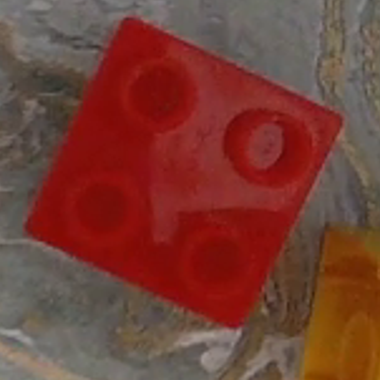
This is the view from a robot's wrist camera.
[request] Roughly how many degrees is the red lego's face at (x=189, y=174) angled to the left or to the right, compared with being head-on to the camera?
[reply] 5 deg to the right
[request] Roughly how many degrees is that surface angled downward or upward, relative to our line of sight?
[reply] 6 deg downward
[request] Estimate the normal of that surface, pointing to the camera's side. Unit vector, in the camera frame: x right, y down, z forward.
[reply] [0.08, 0.12, -0.99]
